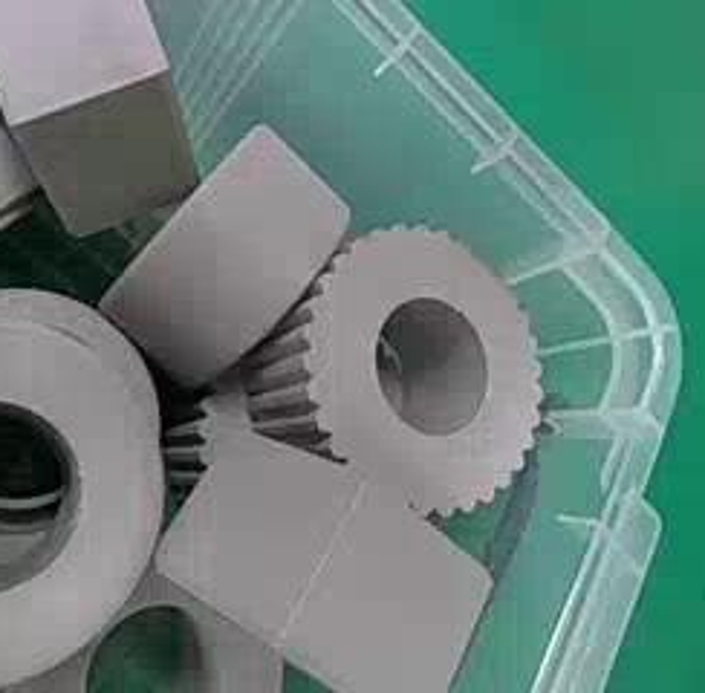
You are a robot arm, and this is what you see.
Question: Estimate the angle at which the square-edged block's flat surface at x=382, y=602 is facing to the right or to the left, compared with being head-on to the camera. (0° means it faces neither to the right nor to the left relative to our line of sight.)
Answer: 36 deg right.

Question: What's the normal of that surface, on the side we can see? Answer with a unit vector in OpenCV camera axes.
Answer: (0.54, -0.21, -0.81)

